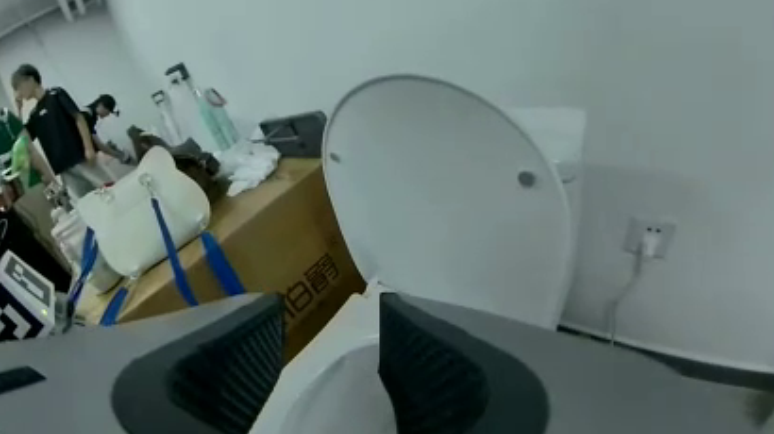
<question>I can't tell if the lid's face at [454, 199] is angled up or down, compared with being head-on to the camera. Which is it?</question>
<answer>Down.</answer>
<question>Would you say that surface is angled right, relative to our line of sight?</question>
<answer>No.</answer>
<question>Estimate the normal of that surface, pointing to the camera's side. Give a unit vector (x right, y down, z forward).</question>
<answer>x=-0.62, y=0.54, z=-0.57</answer>
